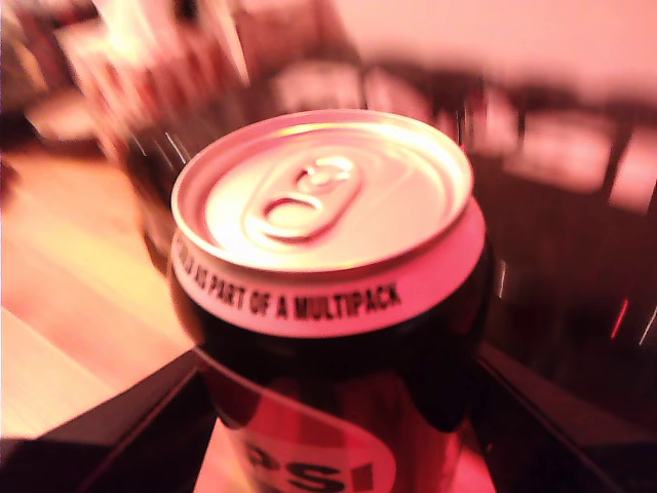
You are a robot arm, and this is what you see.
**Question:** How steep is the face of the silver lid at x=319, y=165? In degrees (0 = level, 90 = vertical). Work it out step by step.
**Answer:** Normal (right, down, forward): x=-0.12, y=-0.71, z=-0.70
Up: x=-0.05, y=-0.77, z=-0.64
Result: 6°

